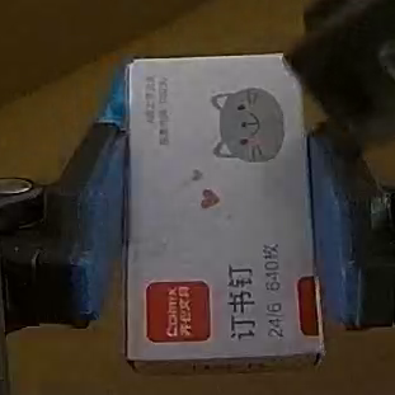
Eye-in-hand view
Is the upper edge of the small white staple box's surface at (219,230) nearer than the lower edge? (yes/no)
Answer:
No.
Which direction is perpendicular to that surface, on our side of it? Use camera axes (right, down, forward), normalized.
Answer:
x=-0.02, y=-0.40, z=-0.92
